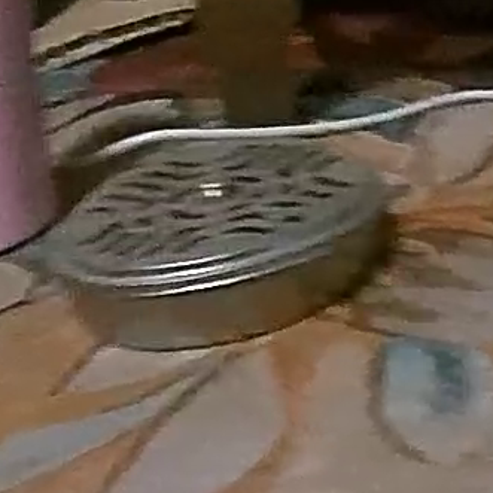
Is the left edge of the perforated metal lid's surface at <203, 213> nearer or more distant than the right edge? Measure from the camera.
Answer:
More distant
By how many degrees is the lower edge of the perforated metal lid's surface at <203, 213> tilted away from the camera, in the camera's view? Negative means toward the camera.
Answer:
-65
